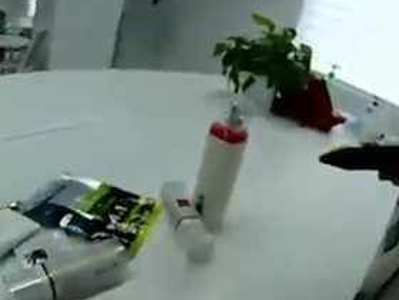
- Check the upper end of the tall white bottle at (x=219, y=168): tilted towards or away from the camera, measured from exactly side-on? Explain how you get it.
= Ends: upper (x=234, y=104); lower (x=204, y=231)
Axis, lower to upper (right, down, forward): x=0.19, y=-0.93, z=-0.31
Result: towards the camera
